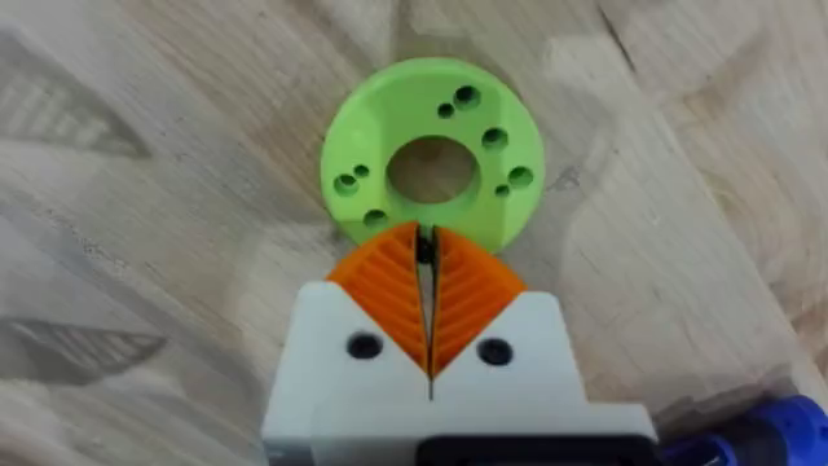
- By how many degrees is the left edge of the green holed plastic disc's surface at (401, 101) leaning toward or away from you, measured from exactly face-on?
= 2 deg away from me.
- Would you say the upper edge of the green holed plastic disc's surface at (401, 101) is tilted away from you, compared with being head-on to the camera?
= No.
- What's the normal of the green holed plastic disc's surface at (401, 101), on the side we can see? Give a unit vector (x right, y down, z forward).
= x=0.00, y=0.50, z=-0.86
